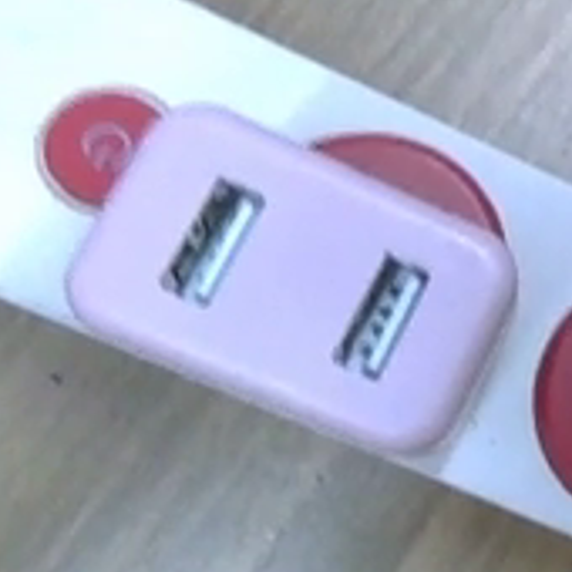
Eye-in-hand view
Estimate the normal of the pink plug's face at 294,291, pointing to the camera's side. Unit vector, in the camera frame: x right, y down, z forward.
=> [-0.11, -0.11, -0.99]
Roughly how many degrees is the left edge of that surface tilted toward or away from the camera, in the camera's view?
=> 6° away from the camera
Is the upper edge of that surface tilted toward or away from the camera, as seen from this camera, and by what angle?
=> 6° away from the camera
